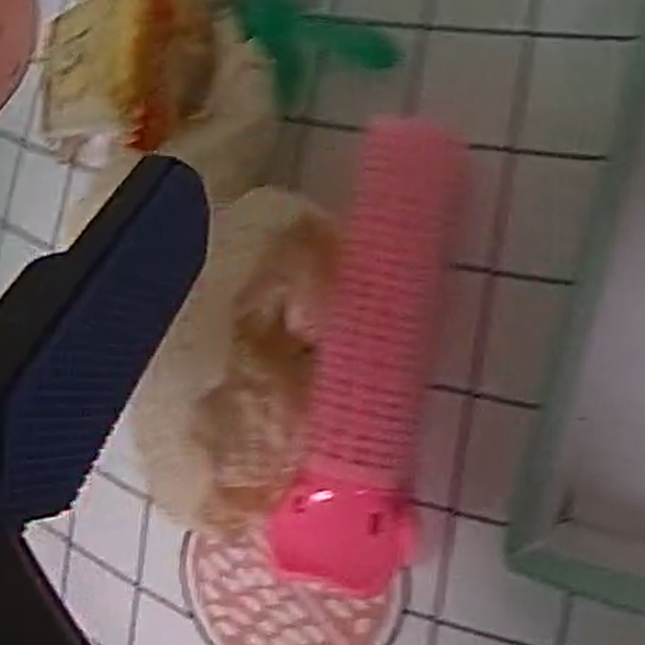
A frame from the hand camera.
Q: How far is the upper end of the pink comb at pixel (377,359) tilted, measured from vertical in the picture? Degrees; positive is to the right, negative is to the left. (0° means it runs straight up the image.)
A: 10
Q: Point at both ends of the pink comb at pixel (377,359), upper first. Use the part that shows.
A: (420,119) and (340,594)
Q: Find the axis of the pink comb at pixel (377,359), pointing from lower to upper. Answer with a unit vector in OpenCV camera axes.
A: x=0.20, y=-0.98, z=0.01
